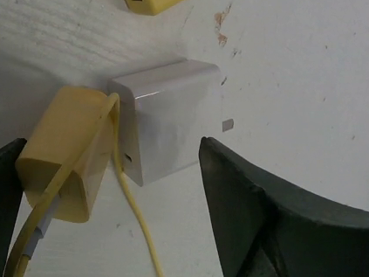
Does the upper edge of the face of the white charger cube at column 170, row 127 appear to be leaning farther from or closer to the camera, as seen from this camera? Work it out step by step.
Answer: Normal (right, down, forward): [0.60, 0.31, -0.74]
Result: closer to the camera
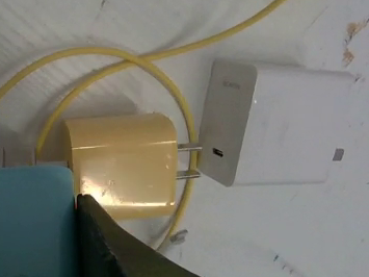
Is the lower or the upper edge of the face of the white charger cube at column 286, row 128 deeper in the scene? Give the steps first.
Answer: Normal (right, down, forward): [0.56, 0.26, -0.79]
Result: the lower edge
